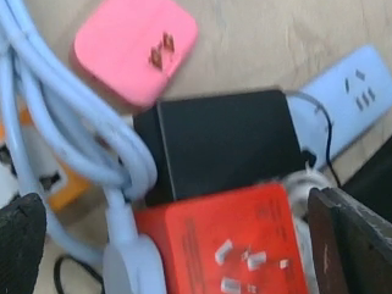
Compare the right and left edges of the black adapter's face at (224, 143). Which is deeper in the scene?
the right edge
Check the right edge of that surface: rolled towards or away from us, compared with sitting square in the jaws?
away from us
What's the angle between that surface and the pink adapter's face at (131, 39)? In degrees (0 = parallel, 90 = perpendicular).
7 degrees
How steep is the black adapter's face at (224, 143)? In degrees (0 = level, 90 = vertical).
5 degrees
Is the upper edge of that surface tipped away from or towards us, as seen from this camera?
away from us
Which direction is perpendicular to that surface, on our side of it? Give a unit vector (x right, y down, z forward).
[0.38, -0.22, -0.90]
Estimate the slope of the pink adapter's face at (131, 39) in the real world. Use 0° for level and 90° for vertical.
2 degrees
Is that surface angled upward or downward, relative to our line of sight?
upward
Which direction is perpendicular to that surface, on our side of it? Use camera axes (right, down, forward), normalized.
[0.36, -0.10, -0.93]
